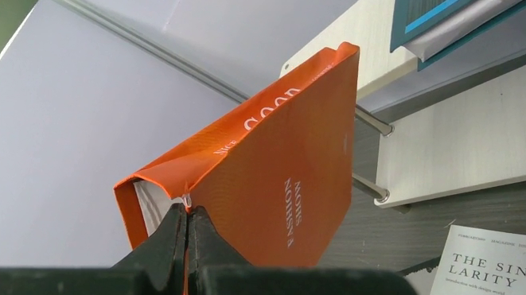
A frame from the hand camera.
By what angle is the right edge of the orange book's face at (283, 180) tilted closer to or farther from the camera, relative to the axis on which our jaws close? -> 45 deg farther from the camera
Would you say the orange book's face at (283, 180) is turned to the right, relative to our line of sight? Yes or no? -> Yes
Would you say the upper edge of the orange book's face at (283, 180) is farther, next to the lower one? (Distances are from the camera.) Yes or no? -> No
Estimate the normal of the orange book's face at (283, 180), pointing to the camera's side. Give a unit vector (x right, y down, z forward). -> (0.83, 0.07, -0.55)
